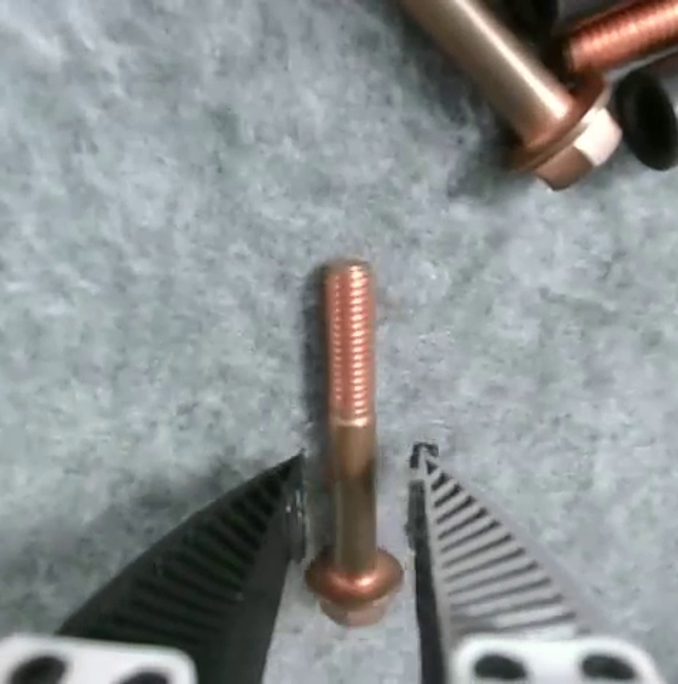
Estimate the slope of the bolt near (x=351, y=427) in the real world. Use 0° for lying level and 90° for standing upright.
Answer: 9 degrees
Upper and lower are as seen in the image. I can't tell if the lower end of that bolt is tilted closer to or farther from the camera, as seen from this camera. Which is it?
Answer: farther from the camera
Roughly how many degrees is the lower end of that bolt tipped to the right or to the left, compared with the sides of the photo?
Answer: to the right by 1 degree
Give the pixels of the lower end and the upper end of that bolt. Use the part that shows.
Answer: (x=355, y=606) and (x=348, y=261)
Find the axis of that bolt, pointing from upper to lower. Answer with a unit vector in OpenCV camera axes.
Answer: x=0.02, y=0.96, z=0.27
